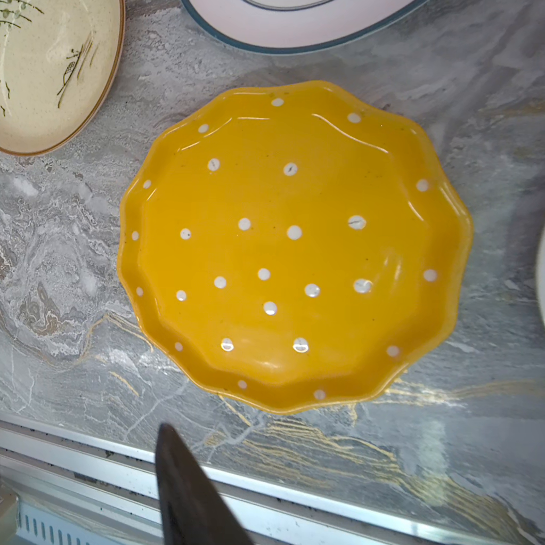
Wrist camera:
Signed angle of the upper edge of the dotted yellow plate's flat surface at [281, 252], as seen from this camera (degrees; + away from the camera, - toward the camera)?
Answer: -6
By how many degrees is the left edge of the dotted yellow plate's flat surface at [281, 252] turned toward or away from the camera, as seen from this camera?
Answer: 2 deg away
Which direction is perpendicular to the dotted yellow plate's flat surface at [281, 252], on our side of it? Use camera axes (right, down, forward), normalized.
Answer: [-0.06, 0.14, -0.99]
